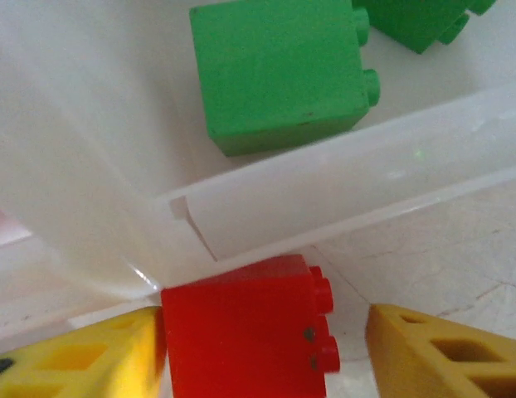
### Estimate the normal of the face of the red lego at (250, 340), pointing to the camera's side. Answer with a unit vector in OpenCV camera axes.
[-0.03, -0.03, -1.00]

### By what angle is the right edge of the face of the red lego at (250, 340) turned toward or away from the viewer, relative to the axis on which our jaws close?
0 degrees.

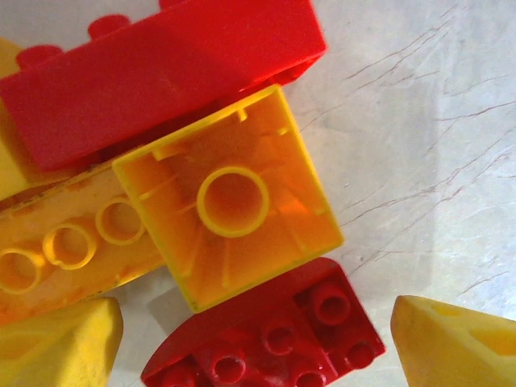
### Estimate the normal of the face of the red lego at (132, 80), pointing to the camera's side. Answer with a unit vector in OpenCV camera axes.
[0.05, 0.16, -0.99]

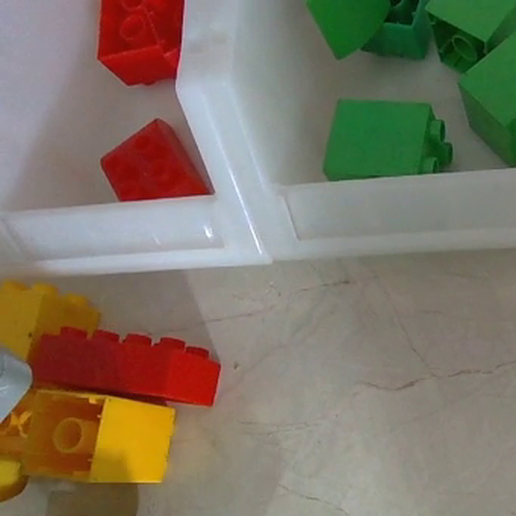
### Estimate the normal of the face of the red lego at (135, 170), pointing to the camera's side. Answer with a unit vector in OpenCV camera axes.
[-0.41, -0.40, -0.82]

